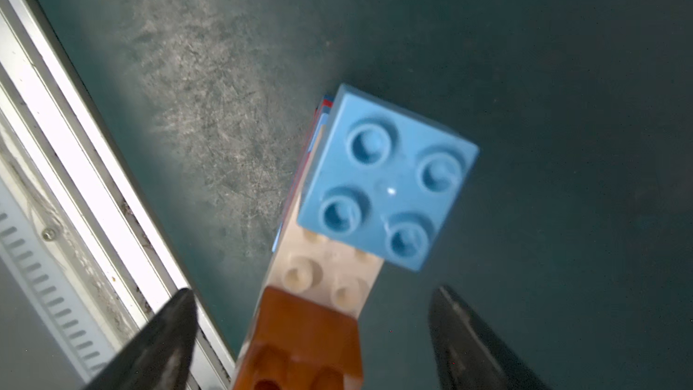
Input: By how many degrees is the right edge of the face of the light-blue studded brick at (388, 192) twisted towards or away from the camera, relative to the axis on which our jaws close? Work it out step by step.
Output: Normal (right, down, forward): (0.08, 0.37, -0.93)
Line between the fingertips: (0.99, 0.00, 0.13)
Result: 3 degrees towards
